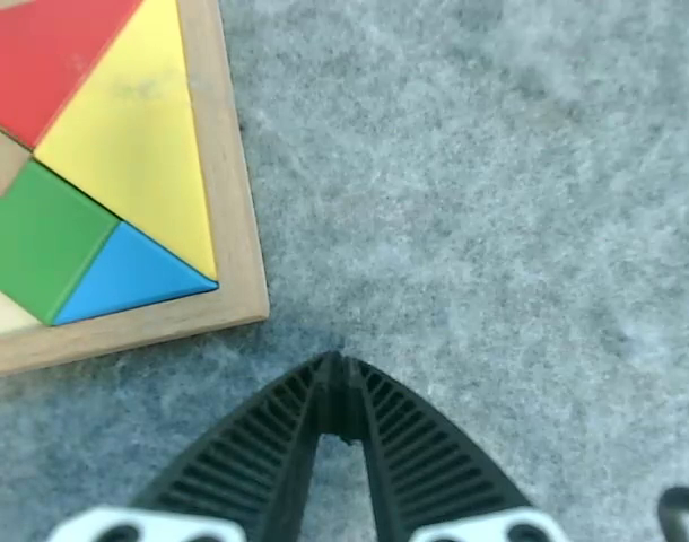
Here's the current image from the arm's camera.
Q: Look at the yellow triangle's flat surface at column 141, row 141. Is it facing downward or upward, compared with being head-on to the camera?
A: Upward
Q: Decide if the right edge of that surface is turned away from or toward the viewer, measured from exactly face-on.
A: Toward the viewer
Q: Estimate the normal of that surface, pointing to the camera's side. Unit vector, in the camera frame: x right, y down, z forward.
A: x=-0.18, y=-0.15, z=-0.97
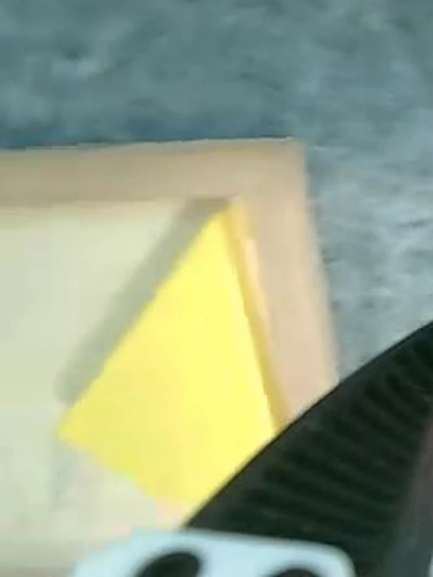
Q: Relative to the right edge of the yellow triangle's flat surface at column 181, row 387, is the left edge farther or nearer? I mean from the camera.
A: Farther
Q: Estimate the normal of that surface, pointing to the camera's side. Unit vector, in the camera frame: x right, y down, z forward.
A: x=-0.38, y=0.43, z=-0.82
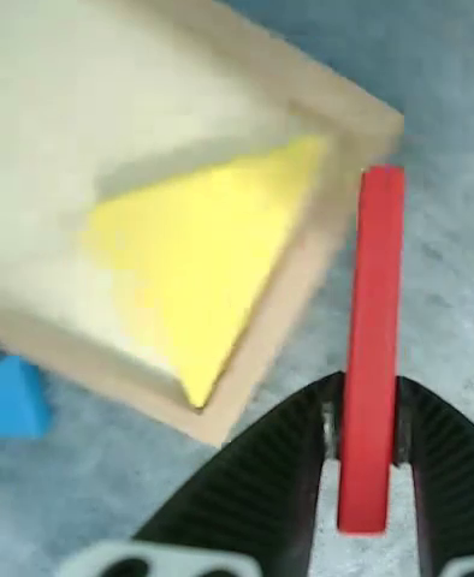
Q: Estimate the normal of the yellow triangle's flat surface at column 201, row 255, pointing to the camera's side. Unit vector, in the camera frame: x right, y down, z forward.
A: x=-0.27, y=0.42, z=-0.87
